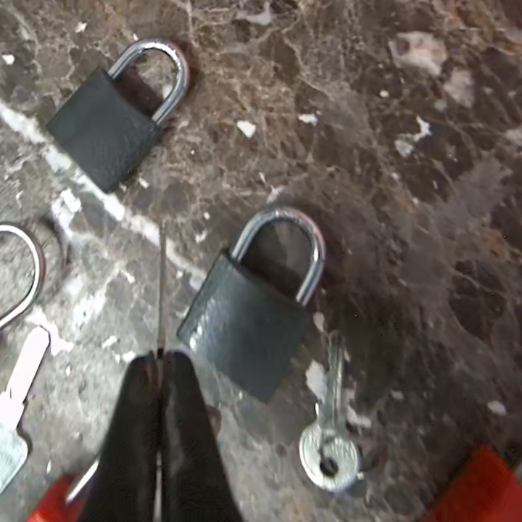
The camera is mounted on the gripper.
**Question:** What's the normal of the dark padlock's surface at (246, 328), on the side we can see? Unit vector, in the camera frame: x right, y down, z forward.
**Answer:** [-0.02, 0.15, -0.99]

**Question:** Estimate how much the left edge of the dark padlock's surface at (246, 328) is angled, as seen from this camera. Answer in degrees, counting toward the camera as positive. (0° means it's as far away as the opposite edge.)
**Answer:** -3

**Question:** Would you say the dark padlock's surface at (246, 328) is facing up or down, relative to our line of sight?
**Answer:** down

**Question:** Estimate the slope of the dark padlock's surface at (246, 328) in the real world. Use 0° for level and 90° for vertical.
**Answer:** 2°

